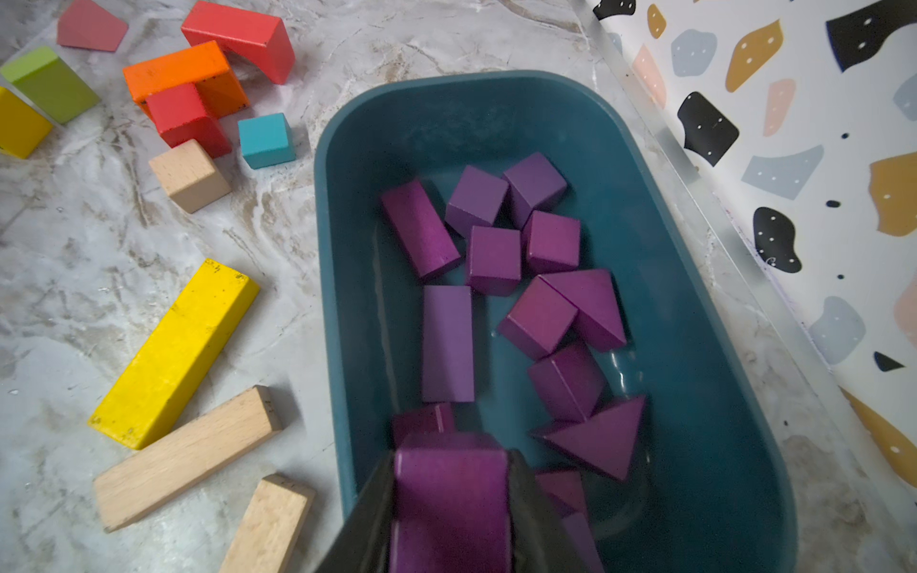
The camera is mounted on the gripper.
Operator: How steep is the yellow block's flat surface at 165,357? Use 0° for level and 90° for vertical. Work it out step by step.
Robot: Normal (right, down, forward): (0.09, -0.34, -0.93)
Up: (0.10, -0.34, -0.94)
Result: 1 deg.
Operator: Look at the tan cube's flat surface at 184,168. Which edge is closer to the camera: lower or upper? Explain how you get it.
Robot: Normal (right, down, forward): (0.09, -0.32, -0.94)
Result: The lower edge.
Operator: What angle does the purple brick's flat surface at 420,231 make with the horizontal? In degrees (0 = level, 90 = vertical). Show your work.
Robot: Normal (right, down, forward): (0.10, -0.32, -0.94)
Up: (0.10, -0.34, -0.94)
Result: 1 deg.
